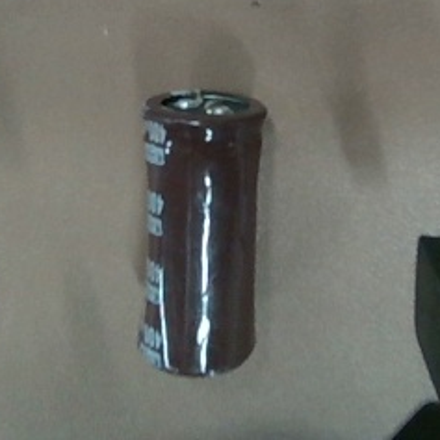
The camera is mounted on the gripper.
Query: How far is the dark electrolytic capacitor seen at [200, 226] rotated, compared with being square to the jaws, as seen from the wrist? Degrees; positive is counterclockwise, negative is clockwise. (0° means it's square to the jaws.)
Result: -3
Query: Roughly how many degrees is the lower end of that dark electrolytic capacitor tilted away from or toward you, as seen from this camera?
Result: Away by 22 deg
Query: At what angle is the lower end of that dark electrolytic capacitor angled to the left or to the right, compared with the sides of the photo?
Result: Left by 2 deg
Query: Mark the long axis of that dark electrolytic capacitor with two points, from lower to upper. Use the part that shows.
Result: [195, 375] and [204, 91]
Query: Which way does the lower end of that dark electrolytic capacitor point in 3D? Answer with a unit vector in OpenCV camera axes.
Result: (-0.03, 0.93, 0.36)
